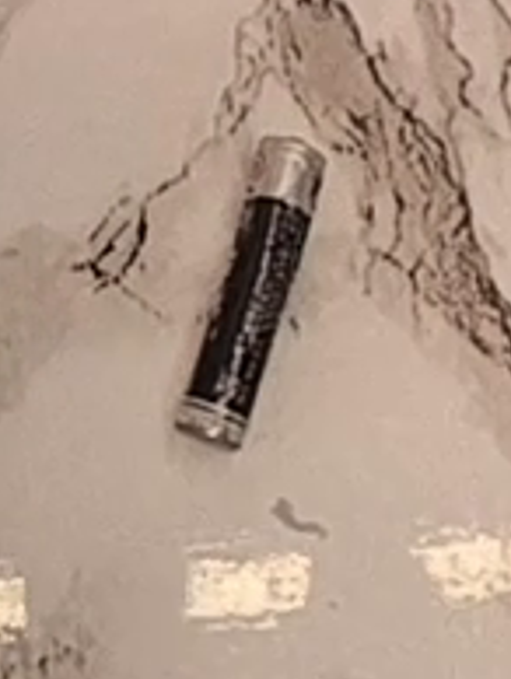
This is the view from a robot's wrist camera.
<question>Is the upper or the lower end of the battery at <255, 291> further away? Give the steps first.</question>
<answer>Ends: upper <296, 140>; lower <208, 441>
Axis, lower to upper (right, down, forward): x=0.31, y=-0.94, z=0.15
Result: Upper.</answer>
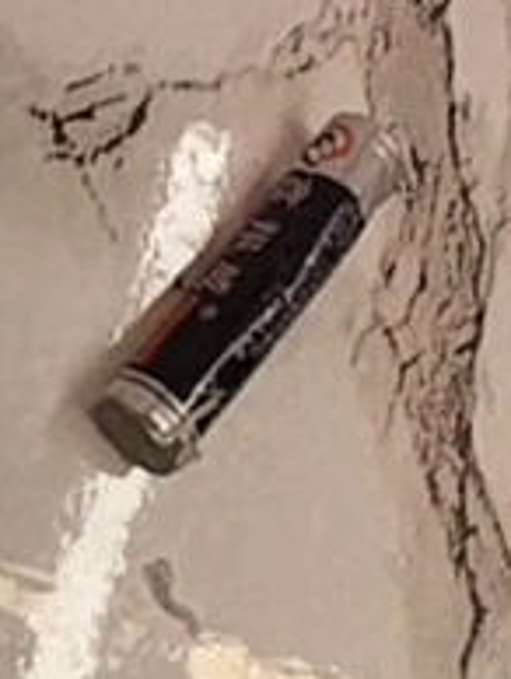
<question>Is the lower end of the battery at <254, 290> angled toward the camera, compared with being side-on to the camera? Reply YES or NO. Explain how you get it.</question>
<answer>Ends: lower <118, 447>; upper <384, 126>
Axis, upper to lower (right, down, forward): x=-0.59, y=0.68, z=-0.42
Result: YES</answer>
